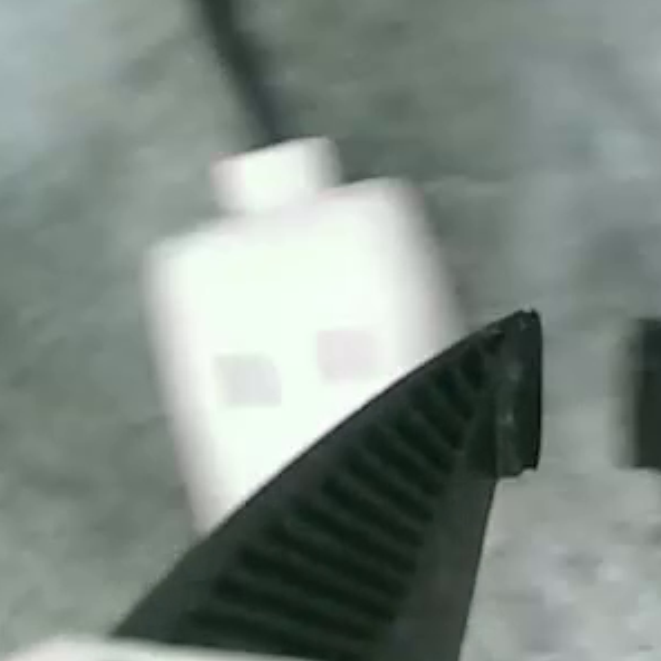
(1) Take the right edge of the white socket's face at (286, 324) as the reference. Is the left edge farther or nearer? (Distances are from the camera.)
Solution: Farther.
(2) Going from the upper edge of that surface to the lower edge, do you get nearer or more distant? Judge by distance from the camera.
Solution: More distant.
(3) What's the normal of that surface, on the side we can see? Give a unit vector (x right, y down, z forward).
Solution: (-0.29, 0.40, -0.87)
